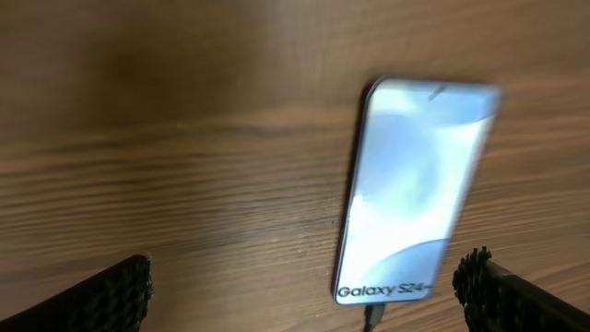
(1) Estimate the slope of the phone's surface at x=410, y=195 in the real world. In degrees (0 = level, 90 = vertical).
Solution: 1 degree
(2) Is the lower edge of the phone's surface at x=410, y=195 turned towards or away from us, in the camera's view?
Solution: away
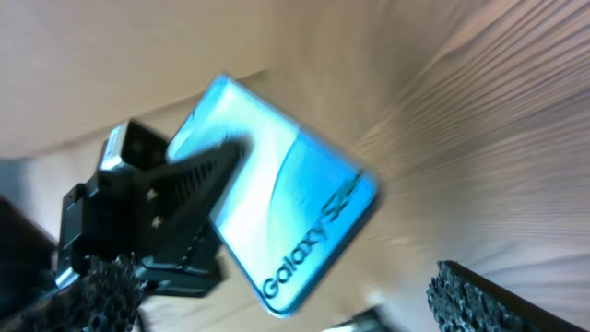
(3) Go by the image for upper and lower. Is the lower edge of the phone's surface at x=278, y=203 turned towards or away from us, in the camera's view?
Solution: towards
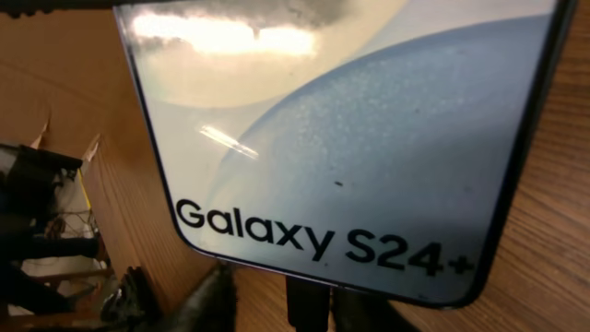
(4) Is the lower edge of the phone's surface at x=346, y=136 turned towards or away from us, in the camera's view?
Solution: away
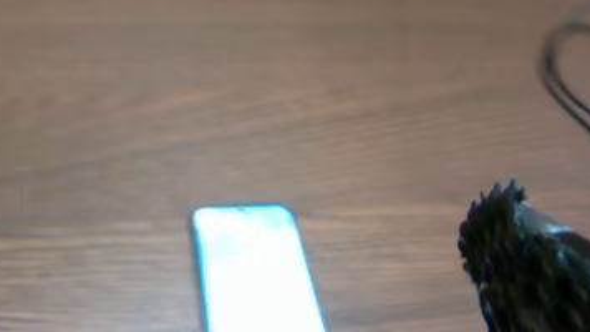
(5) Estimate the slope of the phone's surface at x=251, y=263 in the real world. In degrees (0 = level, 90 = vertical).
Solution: 2 degrees
